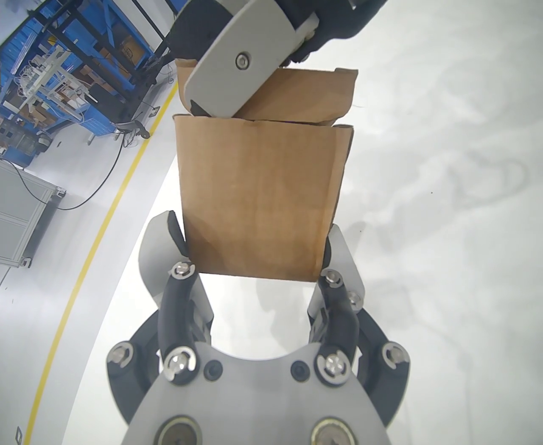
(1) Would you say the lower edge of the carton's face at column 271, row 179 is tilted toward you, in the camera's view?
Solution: no
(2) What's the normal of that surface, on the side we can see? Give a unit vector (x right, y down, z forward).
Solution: x=0.01, y=0.38, z=-0.93
